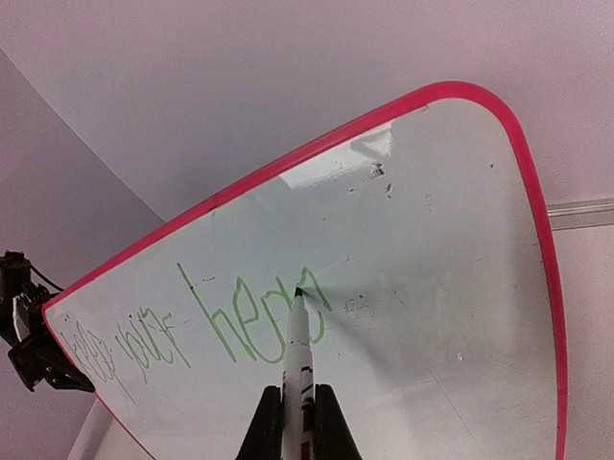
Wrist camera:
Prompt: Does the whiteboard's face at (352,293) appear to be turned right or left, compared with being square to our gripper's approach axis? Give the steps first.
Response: Normal (right, down, forward): x=-0.33, y=0.35, z=-0.88
Fingers: x=-0.02, y=-0.44, z=0.90
Result: Left

